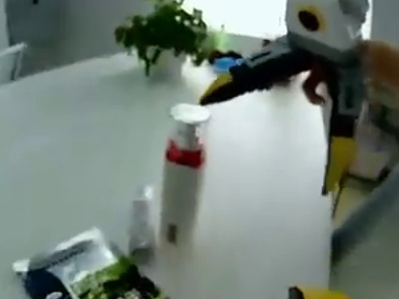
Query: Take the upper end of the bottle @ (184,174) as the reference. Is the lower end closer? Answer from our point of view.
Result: no
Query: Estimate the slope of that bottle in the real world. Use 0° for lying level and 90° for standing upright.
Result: 85 degrees
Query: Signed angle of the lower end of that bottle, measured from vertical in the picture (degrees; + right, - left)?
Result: -8
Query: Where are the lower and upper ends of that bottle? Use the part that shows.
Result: (172,243) and (192,104)
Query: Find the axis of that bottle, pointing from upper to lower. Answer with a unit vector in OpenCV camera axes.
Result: x=-0.14, y=0.92, z=0.37
